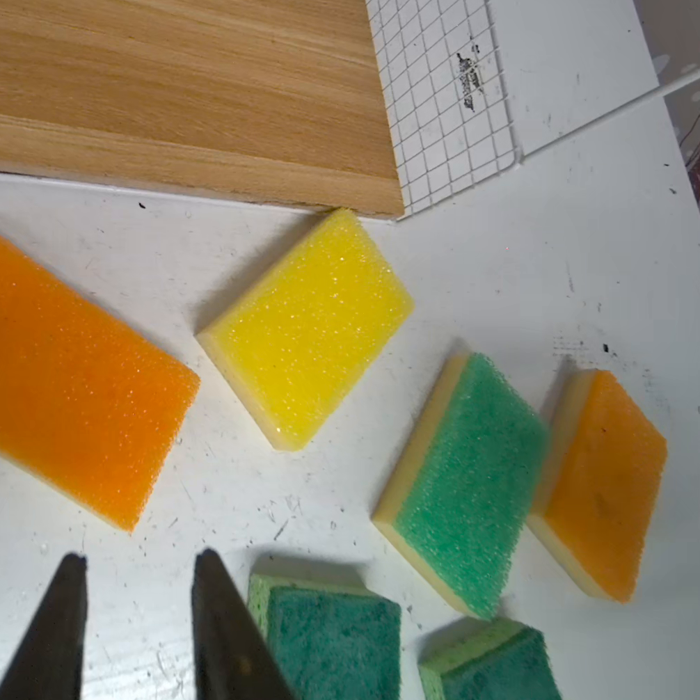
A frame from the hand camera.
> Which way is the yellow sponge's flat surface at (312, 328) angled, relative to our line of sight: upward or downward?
upward
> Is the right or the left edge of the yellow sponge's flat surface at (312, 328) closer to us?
the left edge
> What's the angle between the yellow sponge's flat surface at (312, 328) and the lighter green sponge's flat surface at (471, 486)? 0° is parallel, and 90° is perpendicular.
1°
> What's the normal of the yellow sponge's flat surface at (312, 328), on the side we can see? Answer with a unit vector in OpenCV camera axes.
x=0.68, y=-0.15, z=-0.72
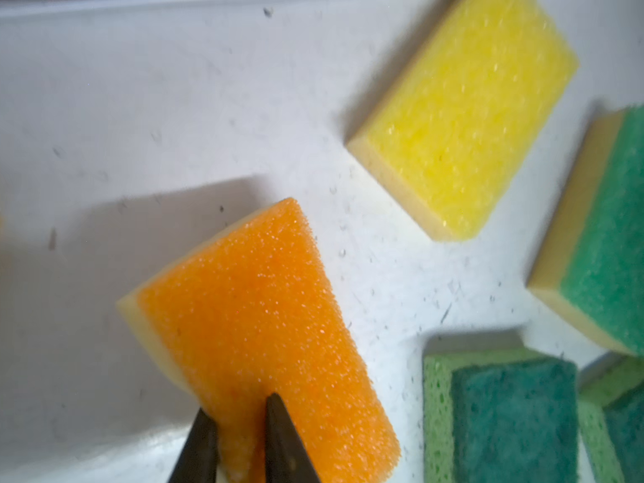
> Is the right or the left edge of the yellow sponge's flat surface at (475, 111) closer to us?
the left edge
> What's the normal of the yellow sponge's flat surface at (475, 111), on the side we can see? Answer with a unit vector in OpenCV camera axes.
x=0.48, y=-0.03, z=-0.88
